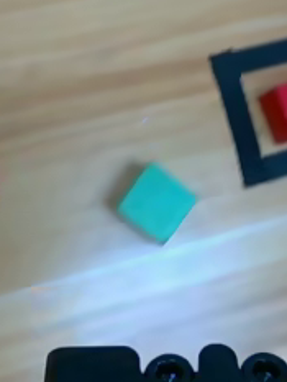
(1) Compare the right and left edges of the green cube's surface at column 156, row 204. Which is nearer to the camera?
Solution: The left edge.
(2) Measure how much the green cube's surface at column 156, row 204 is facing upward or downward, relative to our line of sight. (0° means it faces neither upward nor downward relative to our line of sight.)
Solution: Upward by 2 degrees.
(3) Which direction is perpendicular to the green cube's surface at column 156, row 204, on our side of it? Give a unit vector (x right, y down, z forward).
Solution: [0.17, -0.06, -0.98]
